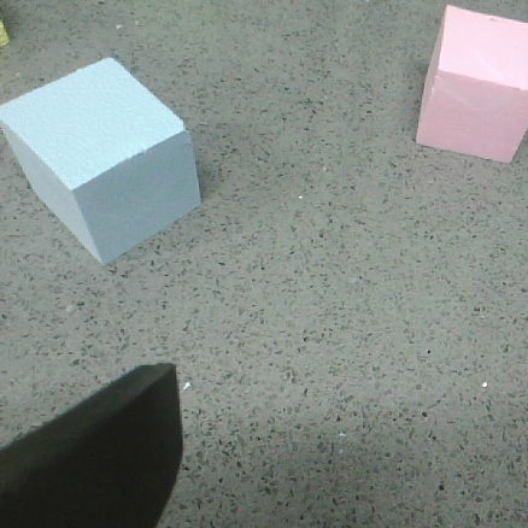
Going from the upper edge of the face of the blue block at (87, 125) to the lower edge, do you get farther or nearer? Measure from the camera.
Nearer.
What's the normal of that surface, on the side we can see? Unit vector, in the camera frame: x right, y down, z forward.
x=-0.01, y=-0.52, z=-0.85
